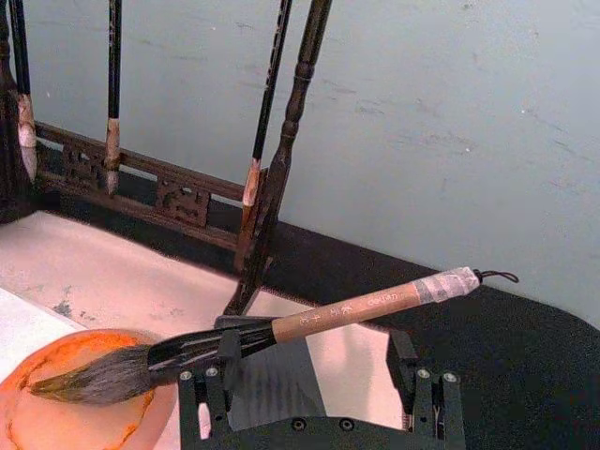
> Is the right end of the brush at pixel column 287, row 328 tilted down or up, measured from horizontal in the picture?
Up.
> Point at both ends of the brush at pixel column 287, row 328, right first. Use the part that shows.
column 512, row 265 and column 31, row 398
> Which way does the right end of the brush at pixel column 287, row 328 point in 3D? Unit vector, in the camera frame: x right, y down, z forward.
(0.96, -0.27, -0.01)
